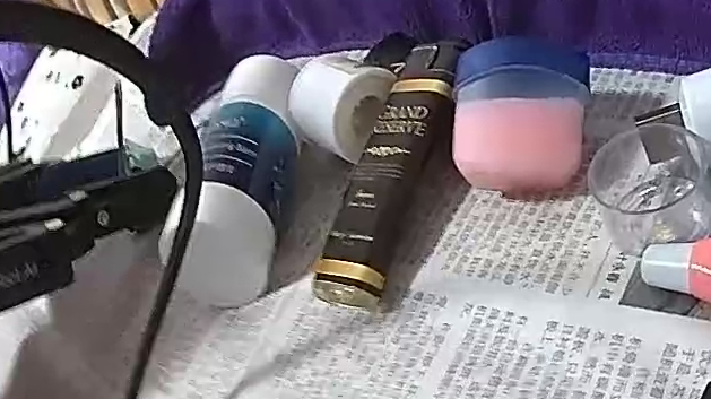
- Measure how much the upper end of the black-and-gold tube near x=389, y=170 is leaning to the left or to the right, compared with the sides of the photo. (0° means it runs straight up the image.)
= 23 degrees right
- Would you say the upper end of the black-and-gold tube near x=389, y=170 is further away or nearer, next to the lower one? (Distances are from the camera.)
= Further away
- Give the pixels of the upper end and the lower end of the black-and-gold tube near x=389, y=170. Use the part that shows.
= x=452, y=40 and x=338, y=306
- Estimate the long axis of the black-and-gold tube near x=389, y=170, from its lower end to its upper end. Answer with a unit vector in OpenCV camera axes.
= (0.39, -0.86, 0.33)
